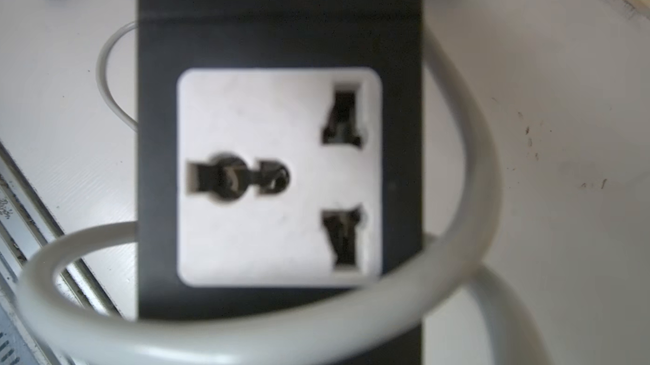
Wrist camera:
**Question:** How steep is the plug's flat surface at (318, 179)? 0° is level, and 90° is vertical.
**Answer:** 8°

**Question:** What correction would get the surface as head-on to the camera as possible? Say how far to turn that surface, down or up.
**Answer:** Turn it down by 4°

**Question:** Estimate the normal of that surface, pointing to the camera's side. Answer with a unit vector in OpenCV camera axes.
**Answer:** x=0.15, y=-0.05, z=-0.99

